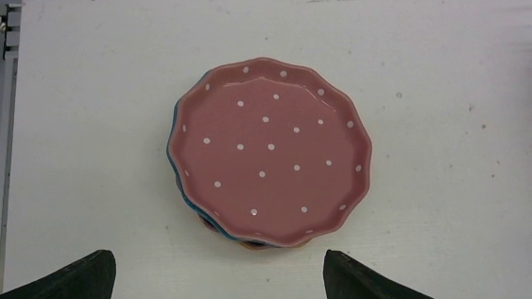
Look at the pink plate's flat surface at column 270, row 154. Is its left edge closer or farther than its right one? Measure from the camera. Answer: Closer
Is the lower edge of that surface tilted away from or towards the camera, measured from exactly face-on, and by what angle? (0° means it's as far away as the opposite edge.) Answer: 24 degrees towards
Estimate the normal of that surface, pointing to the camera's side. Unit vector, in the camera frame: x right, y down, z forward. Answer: x=0.21, y=-0.42, z=-0.89
